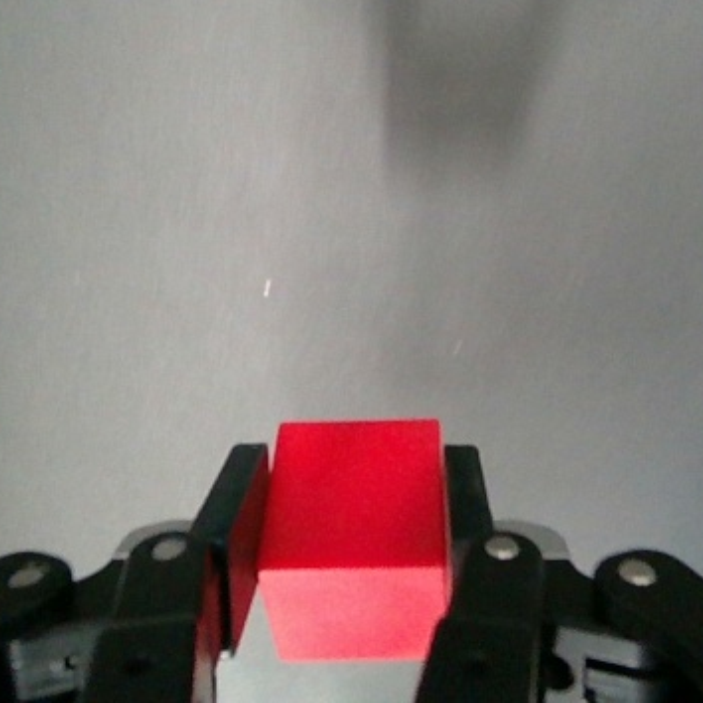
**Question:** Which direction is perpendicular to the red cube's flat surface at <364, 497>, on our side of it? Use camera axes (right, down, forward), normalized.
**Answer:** [-0.10, -0.70, -0.71]

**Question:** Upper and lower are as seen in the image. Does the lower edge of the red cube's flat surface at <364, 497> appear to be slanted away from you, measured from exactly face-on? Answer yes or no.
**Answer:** no

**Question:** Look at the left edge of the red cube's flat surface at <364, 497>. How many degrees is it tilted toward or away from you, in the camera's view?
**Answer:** 6 degrees away

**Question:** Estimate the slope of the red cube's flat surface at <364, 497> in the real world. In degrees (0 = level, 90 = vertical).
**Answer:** 82 degrees

